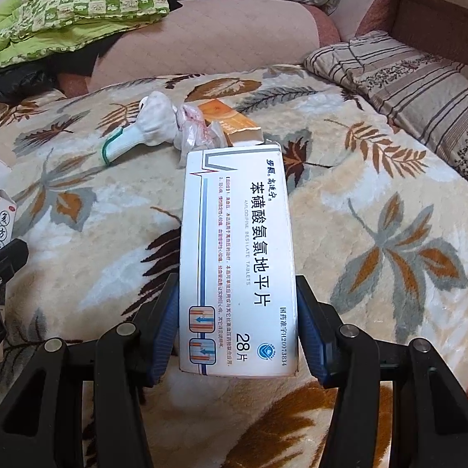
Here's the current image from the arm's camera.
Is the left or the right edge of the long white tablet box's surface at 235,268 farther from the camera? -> Left.
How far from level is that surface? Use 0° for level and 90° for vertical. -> 22 degrees.
